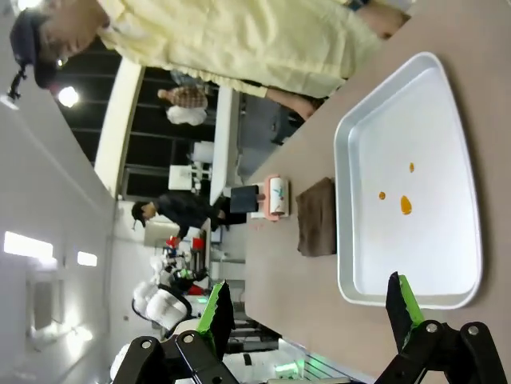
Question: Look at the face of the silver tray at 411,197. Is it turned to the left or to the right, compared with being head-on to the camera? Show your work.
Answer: Normal (right, down, forward): (-0.95, -0.11, -0.29)
Result: Left.

